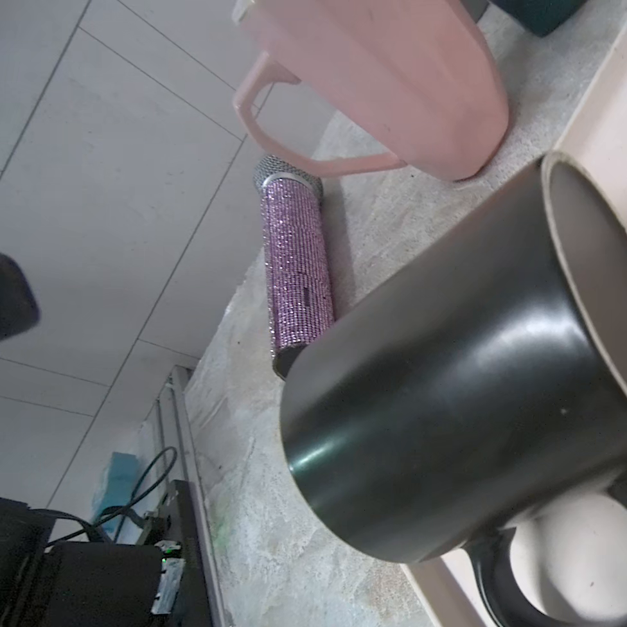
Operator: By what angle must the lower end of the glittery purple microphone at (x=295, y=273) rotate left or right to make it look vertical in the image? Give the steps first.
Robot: Ends: lower (x=299, y=377); upper (x=290, y=159)
Result: Turn it 2 degrees left.
